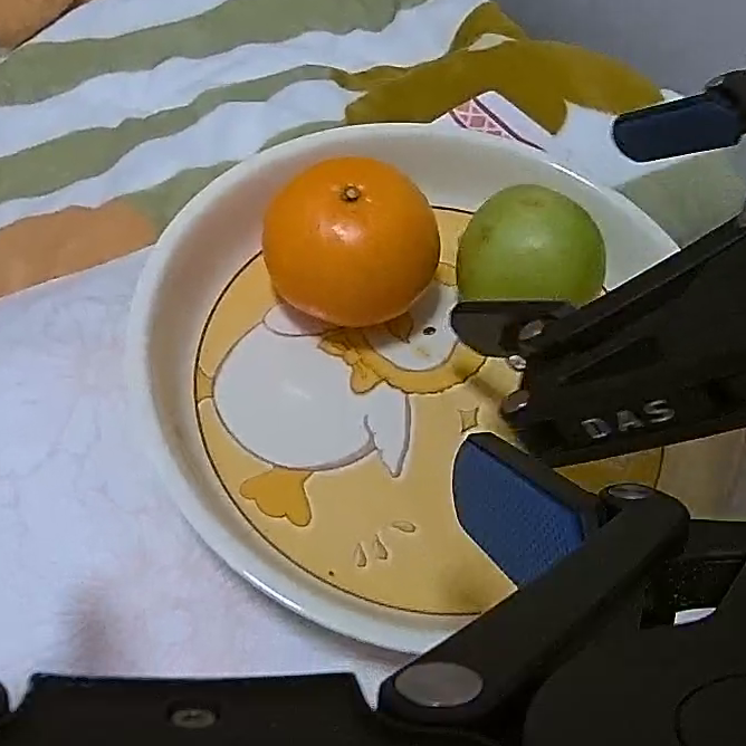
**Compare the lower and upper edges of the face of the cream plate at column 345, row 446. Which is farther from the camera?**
The upper edge.

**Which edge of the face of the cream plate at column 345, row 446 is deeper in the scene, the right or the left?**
The right edge.

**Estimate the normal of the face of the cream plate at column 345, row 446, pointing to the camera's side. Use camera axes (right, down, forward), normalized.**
(0.17, -0.56, -0.81)

